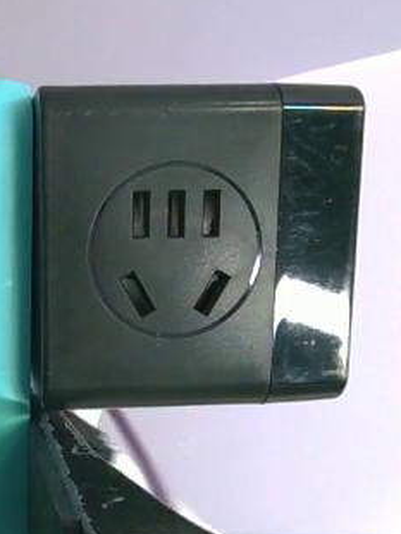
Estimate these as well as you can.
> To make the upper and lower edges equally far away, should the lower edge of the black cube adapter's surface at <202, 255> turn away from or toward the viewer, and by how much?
turn it toward the viewer by 4°
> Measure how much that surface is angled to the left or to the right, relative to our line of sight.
right by 18°
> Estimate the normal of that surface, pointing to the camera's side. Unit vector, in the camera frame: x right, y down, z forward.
(0.31, 0.08, -0.95)
